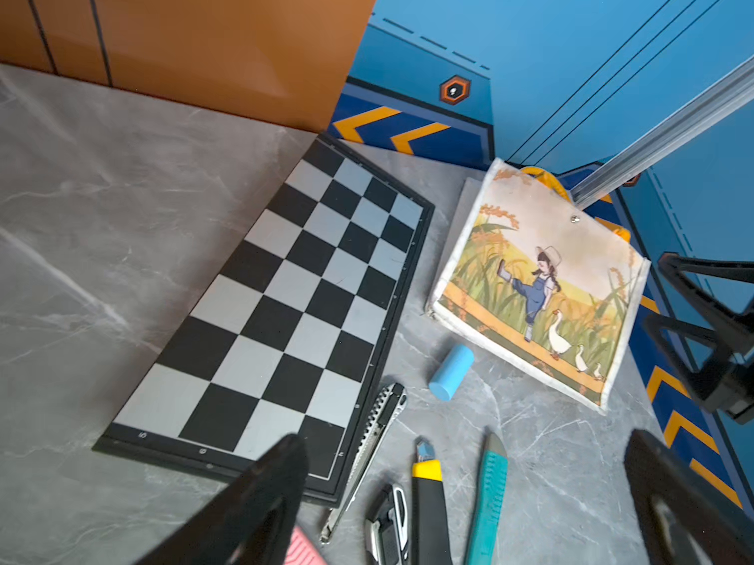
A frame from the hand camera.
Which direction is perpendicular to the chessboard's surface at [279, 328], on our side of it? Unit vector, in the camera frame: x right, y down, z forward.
[0.39, -0.36, -0.85]
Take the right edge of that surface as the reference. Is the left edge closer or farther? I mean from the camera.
Closer
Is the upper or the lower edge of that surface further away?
The upper edge
